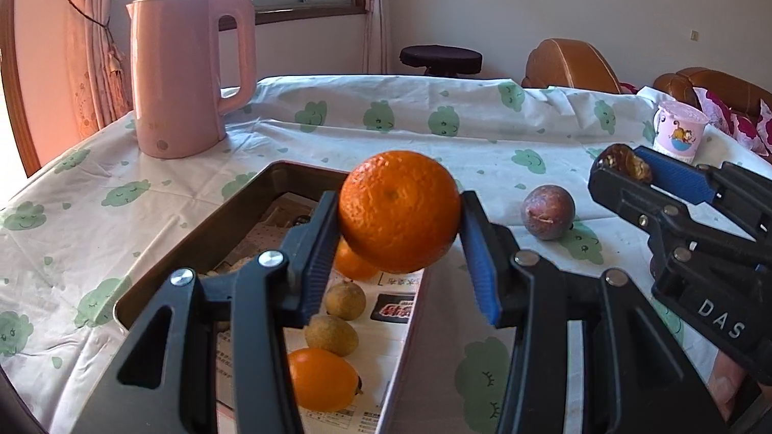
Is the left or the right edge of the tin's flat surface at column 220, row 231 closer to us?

left

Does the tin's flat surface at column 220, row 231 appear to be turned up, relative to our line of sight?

no

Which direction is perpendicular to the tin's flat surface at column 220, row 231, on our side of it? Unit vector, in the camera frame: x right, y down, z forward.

x=0.96, y=0.25, z=-0.13

